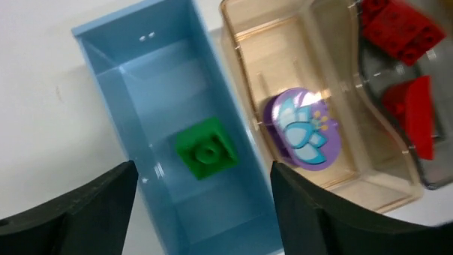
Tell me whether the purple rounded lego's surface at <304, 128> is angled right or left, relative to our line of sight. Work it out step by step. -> Normal (right, down, forward): [0.09, -0.02, -1.00]
Result: Right
